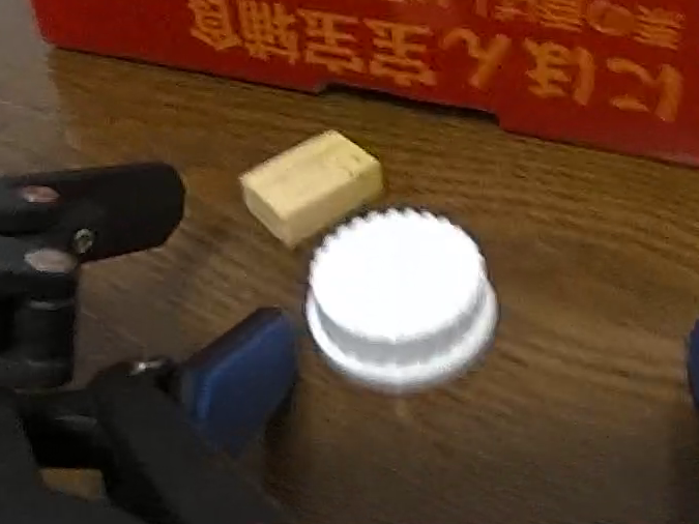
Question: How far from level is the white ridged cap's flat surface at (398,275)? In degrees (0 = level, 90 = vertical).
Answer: 4°.

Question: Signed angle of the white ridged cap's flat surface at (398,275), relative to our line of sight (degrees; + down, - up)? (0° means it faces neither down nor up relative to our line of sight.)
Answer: -40

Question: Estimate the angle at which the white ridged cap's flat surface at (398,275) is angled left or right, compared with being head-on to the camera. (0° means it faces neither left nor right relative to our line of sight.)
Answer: 7° left.

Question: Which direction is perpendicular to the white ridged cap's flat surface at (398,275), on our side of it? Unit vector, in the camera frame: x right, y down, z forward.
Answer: [-0.14, -0.65, -0.75]

